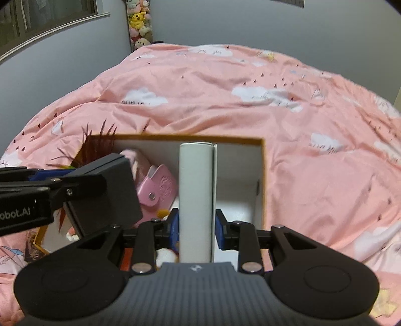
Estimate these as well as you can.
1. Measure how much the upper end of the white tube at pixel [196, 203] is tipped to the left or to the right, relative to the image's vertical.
0°
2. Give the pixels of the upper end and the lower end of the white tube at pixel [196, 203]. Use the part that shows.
[196, 142] and [195, 262]
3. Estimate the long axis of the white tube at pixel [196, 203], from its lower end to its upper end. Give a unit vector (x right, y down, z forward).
(0.00, -1.00, 0.09)
